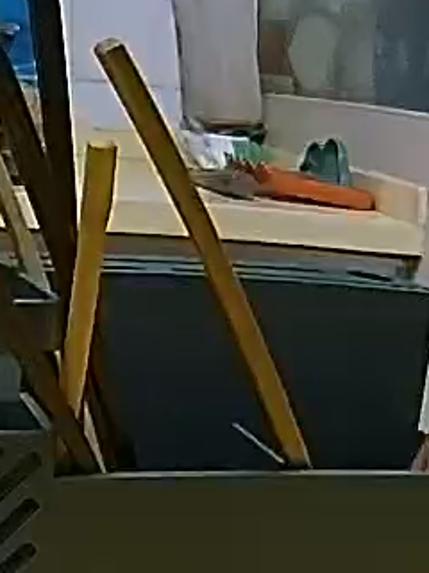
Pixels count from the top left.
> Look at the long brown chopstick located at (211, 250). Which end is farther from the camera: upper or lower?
lower
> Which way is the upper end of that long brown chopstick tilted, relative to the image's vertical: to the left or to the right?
left
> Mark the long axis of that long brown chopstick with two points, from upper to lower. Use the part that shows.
(105, 41) and (300, 468)
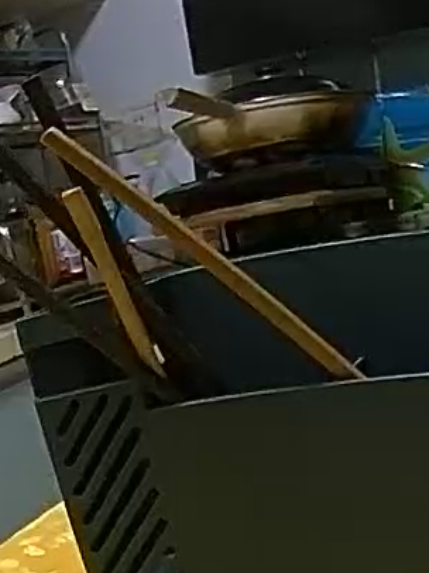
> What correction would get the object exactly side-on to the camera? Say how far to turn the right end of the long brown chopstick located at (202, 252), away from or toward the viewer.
turn it 1 degree toward the viewer
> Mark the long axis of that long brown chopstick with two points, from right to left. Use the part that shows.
(357, 383) and (44, 132)
